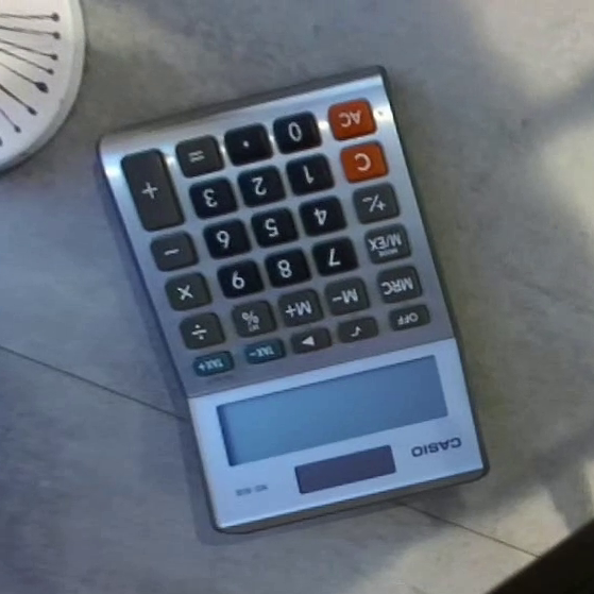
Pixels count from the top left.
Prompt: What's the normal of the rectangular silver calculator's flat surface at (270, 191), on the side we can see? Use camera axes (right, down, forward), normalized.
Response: x=-0.40, y=0.04, z=-0.92

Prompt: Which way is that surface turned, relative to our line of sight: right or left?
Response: left

